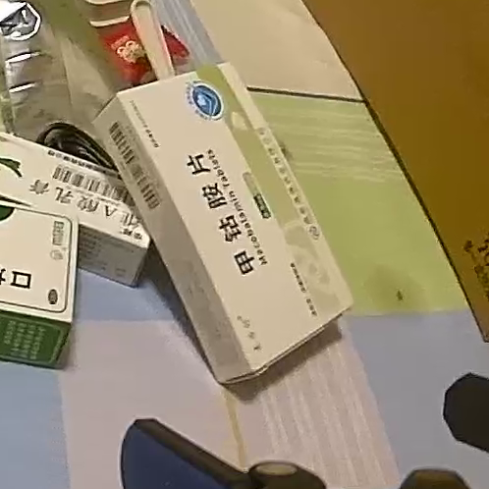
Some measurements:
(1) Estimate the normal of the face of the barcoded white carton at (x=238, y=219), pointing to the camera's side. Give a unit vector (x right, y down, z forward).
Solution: (0.59, -0.32, -0.74)
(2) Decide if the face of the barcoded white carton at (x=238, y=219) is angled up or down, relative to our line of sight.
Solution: up
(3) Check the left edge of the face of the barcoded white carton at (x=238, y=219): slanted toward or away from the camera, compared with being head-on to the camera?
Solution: toward
